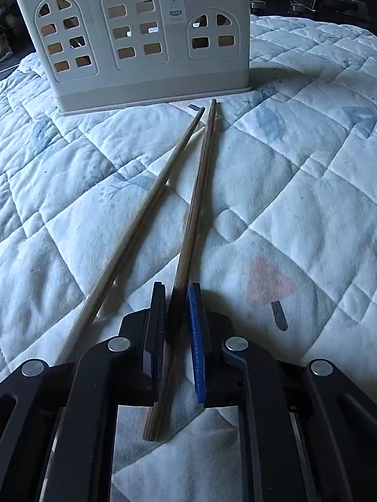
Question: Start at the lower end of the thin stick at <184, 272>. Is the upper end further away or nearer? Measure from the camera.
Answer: further away

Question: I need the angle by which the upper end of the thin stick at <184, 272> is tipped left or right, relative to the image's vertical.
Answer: right by 10°

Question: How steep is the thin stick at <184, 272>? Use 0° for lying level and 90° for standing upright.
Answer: 0°

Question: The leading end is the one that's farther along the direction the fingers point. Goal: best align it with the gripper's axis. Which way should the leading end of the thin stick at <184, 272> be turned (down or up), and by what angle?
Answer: turn it down by 41°

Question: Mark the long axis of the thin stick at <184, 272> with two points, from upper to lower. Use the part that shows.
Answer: <213, 99> and <150, 441>

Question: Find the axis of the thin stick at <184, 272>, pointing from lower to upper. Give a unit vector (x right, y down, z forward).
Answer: [0.15, -0.87, 0.48]

